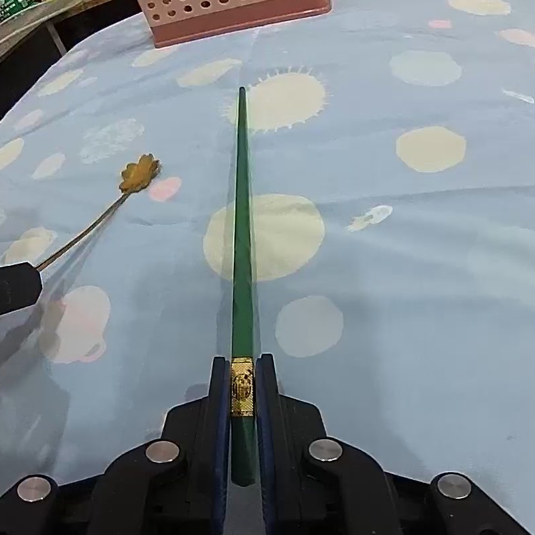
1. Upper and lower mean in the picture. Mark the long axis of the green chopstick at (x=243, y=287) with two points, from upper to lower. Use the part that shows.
(x=241, y=87) and (x=245, y=486)
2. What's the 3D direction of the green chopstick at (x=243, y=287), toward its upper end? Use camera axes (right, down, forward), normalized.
[-0.05, -0.73, 0.68]
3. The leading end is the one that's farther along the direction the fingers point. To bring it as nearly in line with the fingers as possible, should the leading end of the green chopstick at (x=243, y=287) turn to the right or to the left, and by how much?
Turn it to the right by 1°
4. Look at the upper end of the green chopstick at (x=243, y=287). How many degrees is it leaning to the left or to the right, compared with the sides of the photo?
To the left by 1°
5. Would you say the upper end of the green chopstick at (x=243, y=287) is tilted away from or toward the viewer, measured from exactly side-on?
Away from the viewer
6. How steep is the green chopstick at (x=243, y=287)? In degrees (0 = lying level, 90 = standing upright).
5°
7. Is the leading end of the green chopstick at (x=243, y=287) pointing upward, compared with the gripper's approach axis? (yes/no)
Yes
